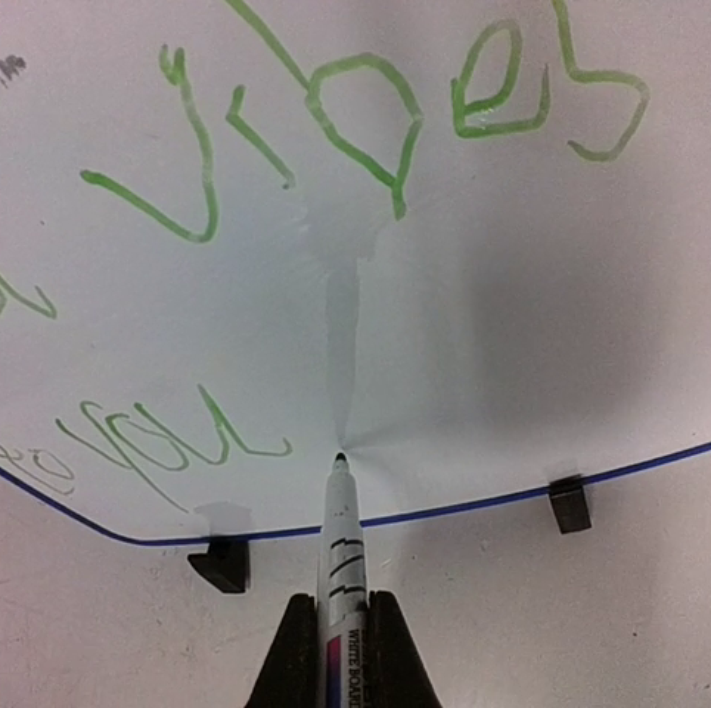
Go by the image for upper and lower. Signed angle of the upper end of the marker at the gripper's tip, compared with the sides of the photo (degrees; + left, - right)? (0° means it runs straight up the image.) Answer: 0
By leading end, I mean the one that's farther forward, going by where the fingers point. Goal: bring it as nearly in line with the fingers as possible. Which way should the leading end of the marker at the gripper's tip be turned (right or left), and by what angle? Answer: 0 degrees
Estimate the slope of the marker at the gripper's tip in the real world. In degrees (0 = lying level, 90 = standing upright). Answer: 43 degrees
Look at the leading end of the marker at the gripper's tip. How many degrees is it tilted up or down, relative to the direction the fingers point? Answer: 9 degrees down
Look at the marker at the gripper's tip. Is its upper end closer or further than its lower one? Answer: further
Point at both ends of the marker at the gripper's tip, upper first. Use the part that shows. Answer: <342, 453> and <342, 707>
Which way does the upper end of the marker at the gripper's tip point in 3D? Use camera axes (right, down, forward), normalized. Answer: x=-0.02, y=-0.30, z=0.95
